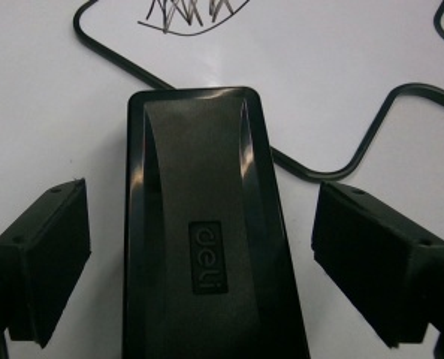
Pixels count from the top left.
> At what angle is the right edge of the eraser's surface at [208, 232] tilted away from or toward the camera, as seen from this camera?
6 deg away from the camera.
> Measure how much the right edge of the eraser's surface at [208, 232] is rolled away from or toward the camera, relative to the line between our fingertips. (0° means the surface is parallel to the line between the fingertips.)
0 deg.
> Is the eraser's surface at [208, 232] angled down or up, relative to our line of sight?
Up.
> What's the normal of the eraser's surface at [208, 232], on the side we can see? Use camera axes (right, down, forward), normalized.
x=0.14, y=-0.44, z=-0.89
